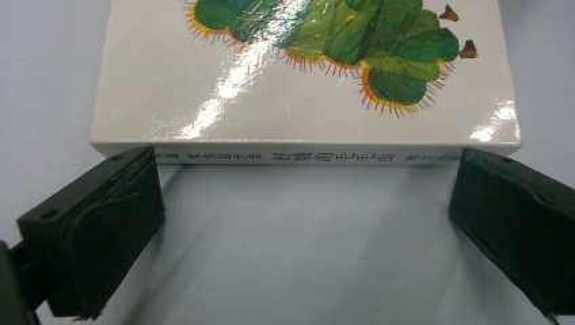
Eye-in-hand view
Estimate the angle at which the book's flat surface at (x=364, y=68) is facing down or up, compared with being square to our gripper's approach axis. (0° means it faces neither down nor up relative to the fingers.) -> 33° up
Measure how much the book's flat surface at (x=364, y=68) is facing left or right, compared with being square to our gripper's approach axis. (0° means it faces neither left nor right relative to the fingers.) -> 2° right
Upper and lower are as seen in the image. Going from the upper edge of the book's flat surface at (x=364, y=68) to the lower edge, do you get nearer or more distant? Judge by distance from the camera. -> nearer
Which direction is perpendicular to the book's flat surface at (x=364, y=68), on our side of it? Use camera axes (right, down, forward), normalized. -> x=0.02, y=-0.26, z=-0.96
